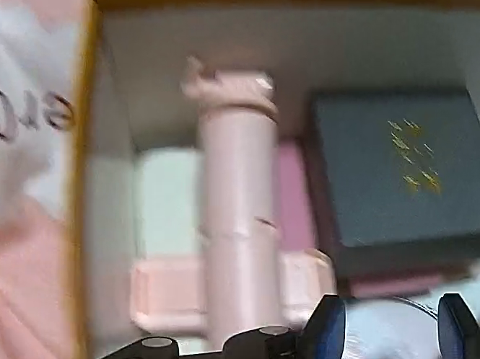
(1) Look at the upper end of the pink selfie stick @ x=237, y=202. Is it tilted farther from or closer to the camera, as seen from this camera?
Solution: farther from the camera
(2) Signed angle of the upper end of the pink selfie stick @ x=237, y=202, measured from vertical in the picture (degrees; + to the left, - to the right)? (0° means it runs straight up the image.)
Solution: 1
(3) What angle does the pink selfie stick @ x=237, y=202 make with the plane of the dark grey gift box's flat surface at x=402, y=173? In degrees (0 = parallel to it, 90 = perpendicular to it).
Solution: 10°
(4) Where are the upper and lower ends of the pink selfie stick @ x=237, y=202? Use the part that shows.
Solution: x=238, y=58 and x=245, y=347
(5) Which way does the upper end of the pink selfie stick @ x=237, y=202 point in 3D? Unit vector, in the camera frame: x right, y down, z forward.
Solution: (-0.02, -0.94, 0.34)
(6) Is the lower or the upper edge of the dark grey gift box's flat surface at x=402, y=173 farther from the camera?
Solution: the upper edge
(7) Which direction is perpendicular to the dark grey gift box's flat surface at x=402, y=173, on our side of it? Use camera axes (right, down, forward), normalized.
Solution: (0.01, -0.50, -0.86)
